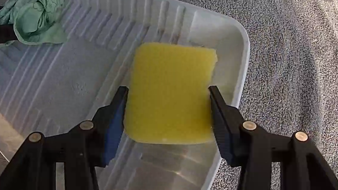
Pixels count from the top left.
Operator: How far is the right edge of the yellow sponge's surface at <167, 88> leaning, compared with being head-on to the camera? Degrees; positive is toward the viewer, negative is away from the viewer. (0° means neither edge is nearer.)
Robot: 5
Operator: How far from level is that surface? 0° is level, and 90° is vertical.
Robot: 7°
